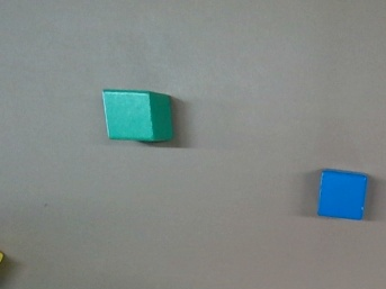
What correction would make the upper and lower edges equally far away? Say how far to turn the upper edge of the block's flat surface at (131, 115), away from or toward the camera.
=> Turn it 1° away from the camera
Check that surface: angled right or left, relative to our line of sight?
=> Left
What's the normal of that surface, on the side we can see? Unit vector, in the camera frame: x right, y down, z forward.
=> (-0.35, 0.06, -0.94)
